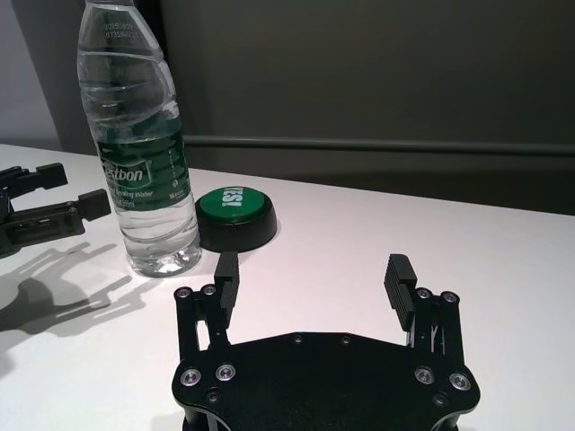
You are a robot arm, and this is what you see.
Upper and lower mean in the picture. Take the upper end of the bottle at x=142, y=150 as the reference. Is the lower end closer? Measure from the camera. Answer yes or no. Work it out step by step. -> Ends: lower x=167, y=276; upper x=112, y=0
Axis, upper to lower (right, down, forward): x=0.00, y=0.88, z=0.47
Result: no
